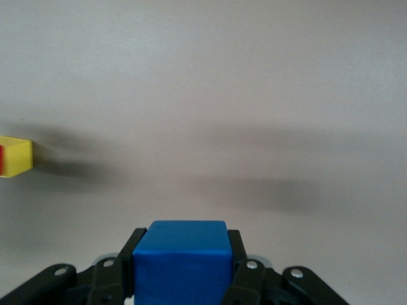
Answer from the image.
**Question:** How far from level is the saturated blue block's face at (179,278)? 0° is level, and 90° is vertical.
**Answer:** 14°

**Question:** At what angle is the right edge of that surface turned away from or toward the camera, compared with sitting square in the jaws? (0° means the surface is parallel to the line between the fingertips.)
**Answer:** Away from the camera by 1°

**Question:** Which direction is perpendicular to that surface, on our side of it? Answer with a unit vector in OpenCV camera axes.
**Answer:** x=0.01, y=0.02, z=-1.00

